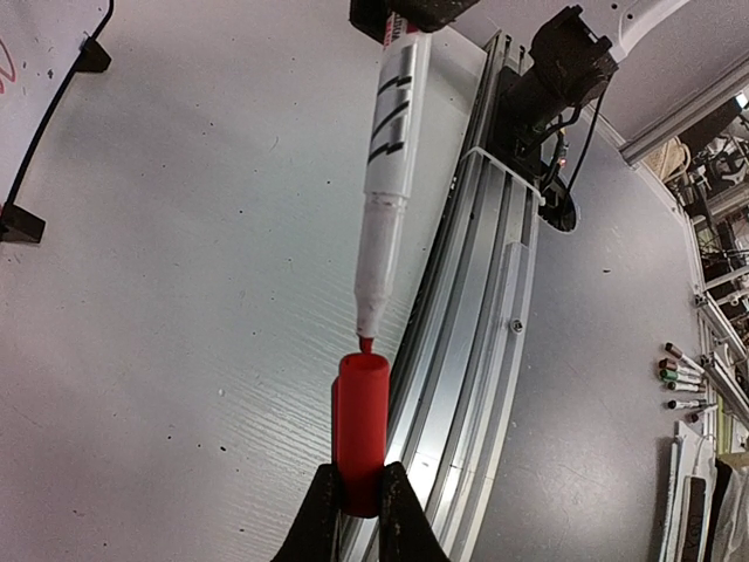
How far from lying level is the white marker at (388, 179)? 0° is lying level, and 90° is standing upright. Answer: 32°
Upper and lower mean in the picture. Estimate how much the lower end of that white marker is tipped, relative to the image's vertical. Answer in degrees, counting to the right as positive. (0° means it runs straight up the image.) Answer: -8
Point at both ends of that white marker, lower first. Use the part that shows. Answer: (366, 343) and (410, 15)
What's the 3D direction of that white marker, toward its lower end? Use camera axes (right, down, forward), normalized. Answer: x=-0.14, y=0.98, z=0.14
